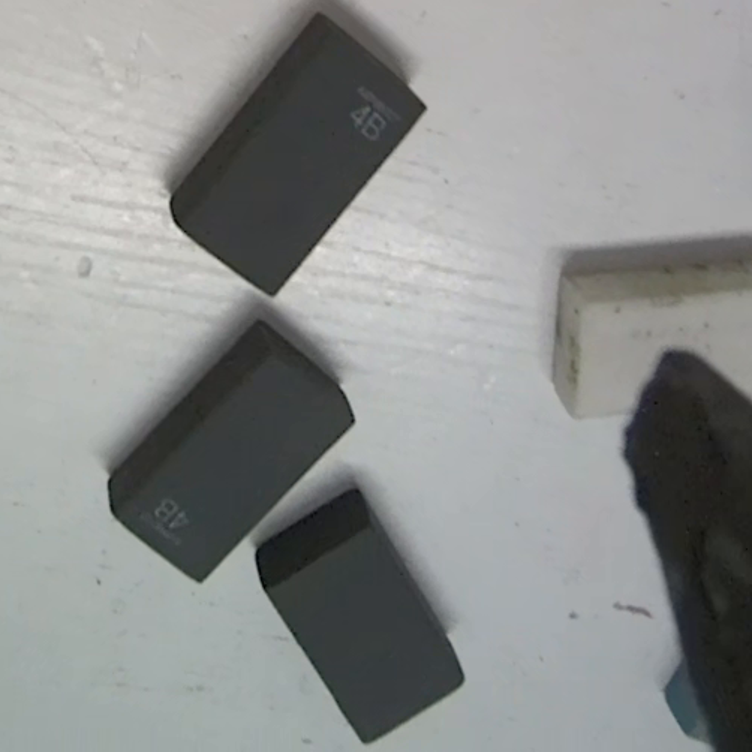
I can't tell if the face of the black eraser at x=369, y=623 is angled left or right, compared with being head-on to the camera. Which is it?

Right

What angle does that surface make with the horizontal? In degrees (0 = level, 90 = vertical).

2 deg

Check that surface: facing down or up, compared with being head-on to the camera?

Down

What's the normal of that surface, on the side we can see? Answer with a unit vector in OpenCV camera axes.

(0.31, 0.57, -0.76)

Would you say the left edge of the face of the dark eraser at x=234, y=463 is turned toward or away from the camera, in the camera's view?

Toward

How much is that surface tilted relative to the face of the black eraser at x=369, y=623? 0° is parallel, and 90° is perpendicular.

2 deg

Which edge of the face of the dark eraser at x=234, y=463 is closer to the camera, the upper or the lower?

Upper

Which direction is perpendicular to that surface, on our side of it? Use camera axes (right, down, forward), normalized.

(0.28, 0.58, -0.76)

